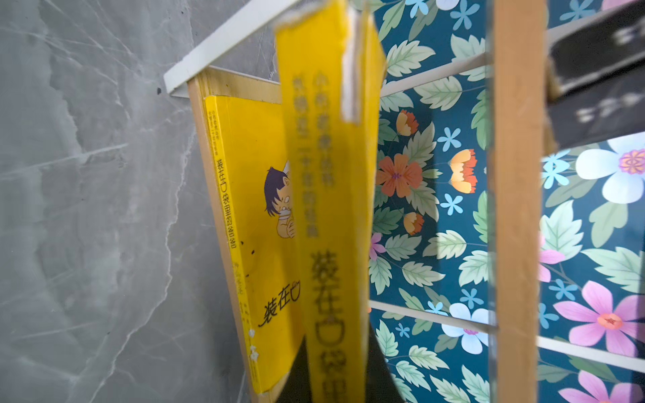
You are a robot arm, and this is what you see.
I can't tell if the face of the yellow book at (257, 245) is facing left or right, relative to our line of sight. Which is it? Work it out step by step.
Normal (right, down, forward): (0.79, 0.01, -0.61)
Result: Right
